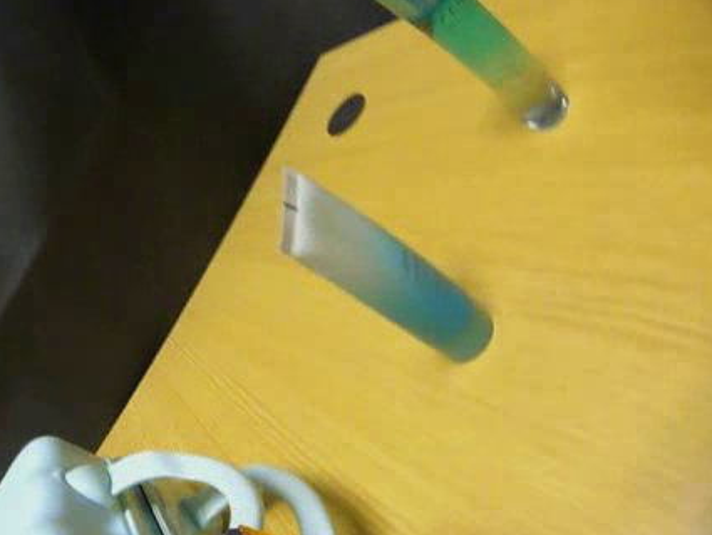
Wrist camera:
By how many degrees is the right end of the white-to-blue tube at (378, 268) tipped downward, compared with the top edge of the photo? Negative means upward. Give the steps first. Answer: Ends: right (483, 349); left (266, 194)
Result: 36
